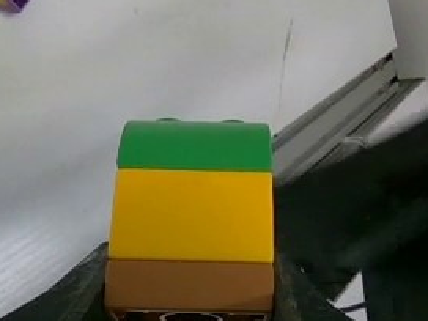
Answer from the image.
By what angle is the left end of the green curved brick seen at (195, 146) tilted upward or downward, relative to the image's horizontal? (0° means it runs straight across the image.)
1 deg up
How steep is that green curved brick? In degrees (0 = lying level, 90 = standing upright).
51 deg
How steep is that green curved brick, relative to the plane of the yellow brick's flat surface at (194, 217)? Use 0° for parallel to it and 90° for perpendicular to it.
1 deg
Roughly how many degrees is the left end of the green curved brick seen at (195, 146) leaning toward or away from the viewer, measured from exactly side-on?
4 deg away
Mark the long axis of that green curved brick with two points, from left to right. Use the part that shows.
(118, 145) and (271, 147)
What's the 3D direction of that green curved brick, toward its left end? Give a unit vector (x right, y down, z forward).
(-1.00, -0.01, 0.03)
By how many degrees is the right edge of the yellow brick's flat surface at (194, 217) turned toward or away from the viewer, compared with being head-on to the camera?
2 deg toward
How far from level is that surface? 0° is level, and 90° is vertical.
54 deg
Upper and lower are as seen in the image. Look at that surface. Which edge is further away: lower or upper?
Upper
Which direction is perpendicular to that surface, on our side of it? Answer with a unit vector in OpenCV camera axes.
(-0.01, -0.49, -0.87)
